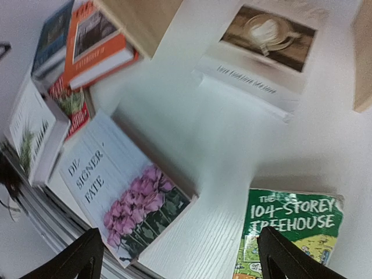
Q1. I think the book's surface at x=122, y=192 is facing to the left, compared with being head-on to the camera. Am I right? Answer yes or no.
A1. Yes

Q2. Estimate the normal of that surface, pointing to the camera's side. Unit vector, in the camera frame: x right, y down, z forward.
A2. x=-0.32, y=-0.19, z=-0.93

